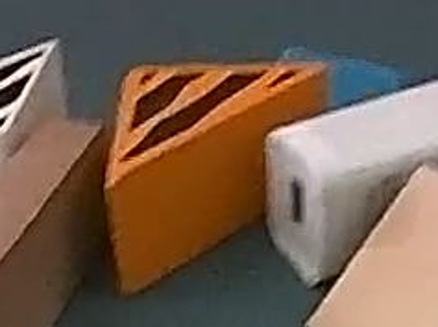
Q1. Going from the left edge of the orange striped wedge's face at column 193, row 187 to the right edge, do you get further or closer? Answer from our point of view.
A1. further

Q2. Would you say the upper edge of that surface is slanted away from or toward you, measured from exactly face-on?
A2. toward

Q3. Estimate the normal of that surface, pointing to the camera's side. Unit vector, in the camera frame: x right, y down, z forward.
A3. x=0.67, y=0.37, z=-0.64

